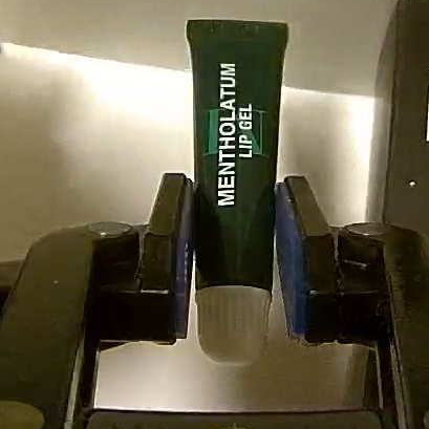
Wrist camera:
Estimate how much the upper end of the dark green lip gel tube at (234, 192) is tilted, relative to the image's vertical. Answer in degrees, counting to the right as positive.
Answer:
0
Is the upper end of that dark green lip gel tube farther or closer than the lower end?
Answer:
Closer.
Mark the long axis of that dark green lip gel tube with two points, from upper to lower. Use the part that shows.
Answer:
(234, 19) and (235, 364)
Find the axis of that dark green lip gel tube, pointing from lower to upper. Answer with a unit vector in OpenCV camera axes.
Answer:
x=-0.01, y=-0.98, z=-0.21
